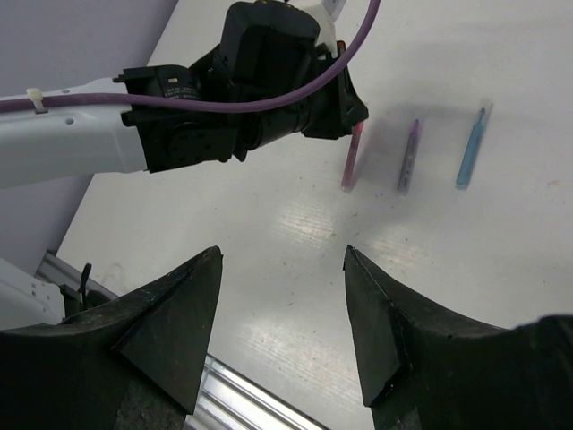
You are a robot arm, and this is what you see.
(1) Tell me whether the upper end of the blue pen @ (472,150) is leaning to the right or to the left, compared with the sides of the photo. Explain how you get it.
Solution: Ends: upper (485,108); lower (459,189)
Result: right
